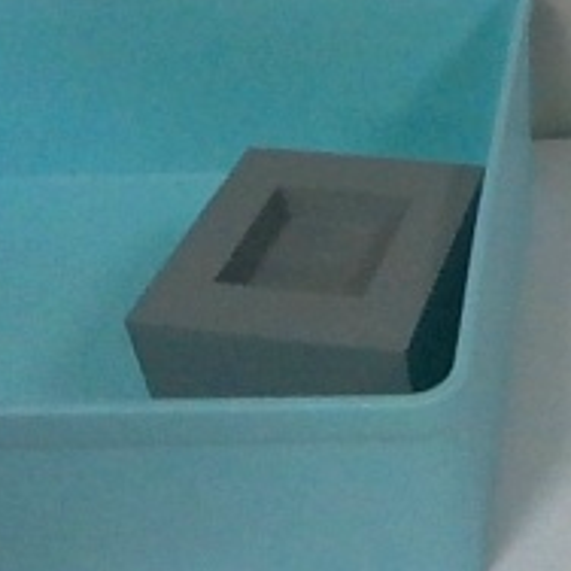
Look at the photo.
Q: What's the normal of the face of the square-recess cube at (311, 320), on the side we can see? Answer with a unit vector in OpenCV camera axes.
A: x=-0.19, y=-0.73, z=-0.66
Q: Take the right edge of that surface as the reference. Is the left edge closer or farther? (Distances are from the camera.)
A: Farther
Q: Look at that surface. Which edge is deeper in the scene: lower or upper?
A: Upper
